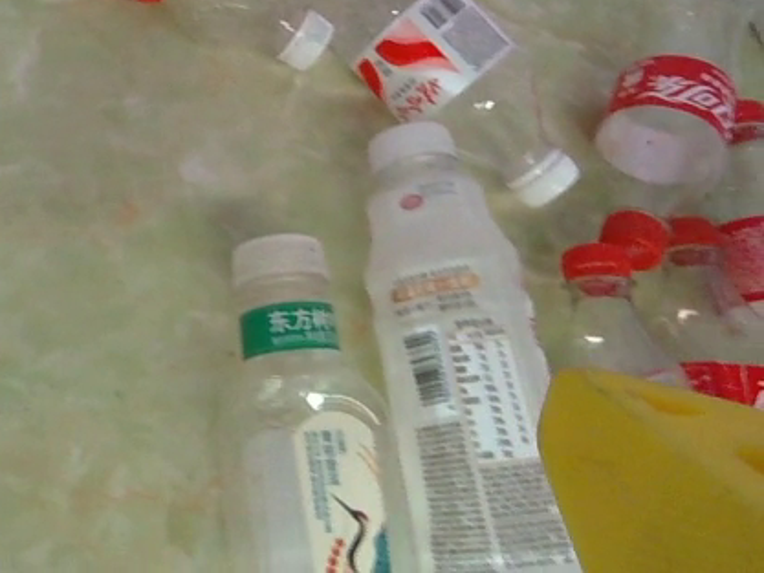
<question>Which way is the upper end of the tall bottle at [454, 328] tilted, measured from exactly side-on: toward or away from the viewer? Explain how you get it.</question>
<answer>Ends: upper [413, 122]; lower [502, 572]
Axis, lower to upper (right, down, forward): (-0.12, -0.96, 0.26)
Result: away</answer>
